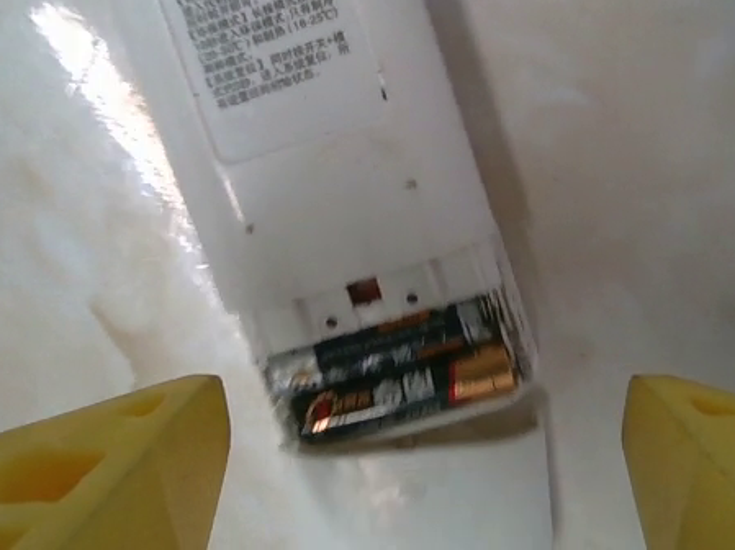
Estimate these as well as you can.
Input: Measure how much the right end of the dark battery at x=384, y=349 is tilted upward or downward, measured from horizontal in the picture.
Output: 16 degrees up
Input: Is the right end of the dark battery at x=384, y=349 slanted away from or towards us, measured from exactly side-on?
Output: towards
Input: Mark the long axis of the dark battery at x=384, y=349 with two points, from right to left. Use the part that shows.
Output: x=495, y=317 and x=268, y=382
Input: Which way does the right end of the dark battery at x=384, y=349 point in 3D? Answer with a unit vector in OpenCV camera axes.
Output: (0.94, -0.27, -0.22)
